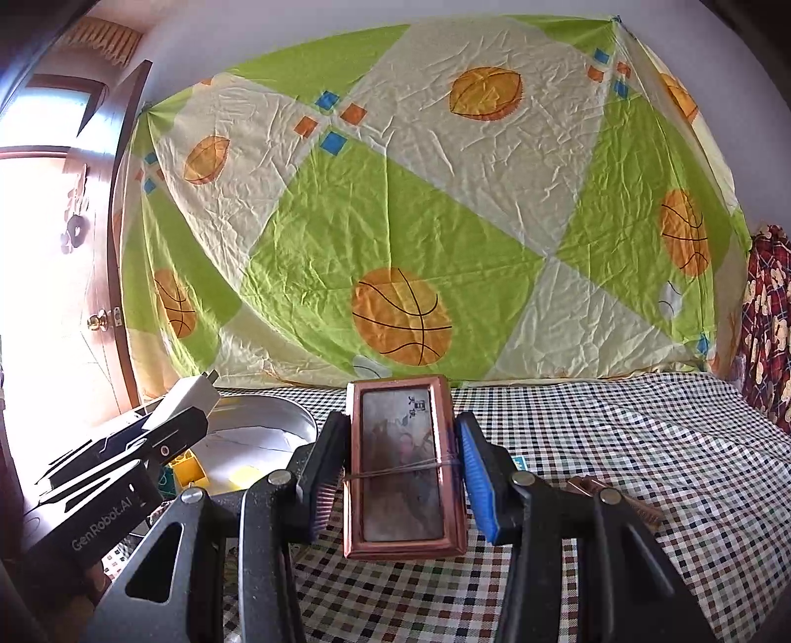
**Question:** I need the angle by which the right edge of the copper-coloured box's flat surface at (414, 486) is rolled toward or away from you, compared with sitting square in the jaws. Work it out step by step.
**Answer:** Normal (right, down, forward): (-0.14, -0.64, -0.76)
Line between the fingertips: (1.00, 0.00, -0.01)
Result: 8° toward me

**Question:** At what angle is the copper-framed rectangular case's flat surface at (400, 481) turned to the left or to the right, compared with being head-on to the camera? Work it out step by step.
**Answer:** Normal (right, down, forward): (-0.14, -0.64, -0.76)
Result: 7° to the left

